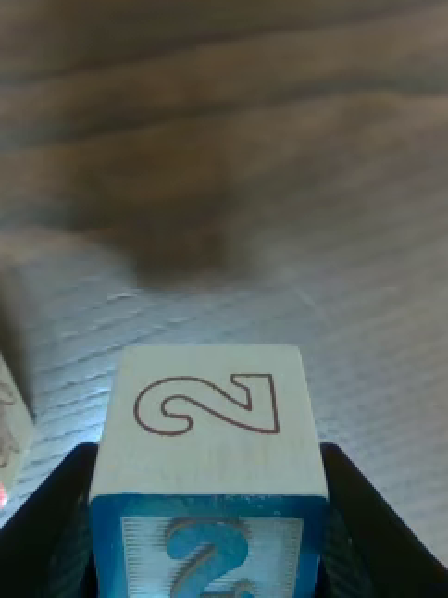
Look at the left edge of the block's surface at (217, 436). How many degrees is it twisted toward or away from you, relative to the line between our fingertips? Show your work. Normal (right, down, forward): (-0.01, -0.85, -0.53)
Line between the fingertips: (1.00, 0.01, 0.04)
Result: Away from me by 2 degrees.
